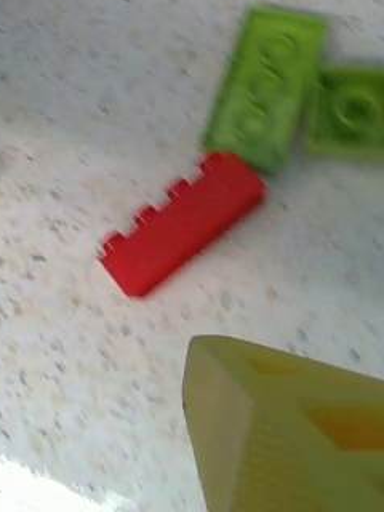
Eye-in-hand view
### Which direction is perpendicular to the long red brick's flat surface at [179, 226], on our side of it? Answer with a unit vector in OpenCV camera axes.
x=-0.10, y=-0.07, z=-0.99

